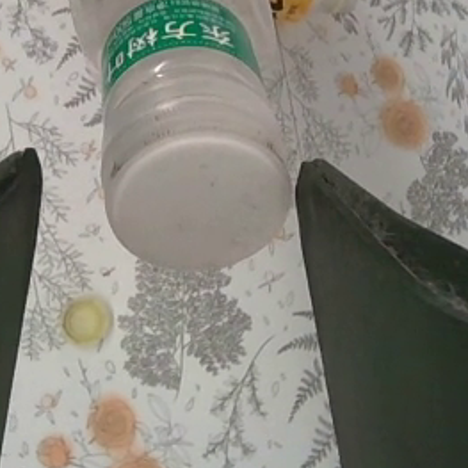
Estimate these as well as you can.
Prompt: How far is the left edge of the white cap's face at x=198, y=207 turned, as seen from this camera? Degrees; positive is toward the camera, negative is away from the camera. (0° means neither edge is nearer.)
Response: 10

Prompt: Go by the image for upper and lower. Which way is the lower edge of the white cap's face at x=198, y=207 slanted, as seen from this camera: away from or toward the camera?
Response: away

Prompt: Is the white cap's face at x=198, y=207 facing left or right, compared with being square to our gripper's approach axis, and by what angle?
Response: right by 7°

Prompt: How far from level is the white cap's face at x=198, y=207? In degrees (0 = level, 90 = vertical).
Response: 51°

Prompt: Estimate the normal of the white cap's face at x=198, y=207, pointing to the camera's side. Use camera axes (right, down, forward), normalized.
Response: [0.17, 0.69, -0.71]

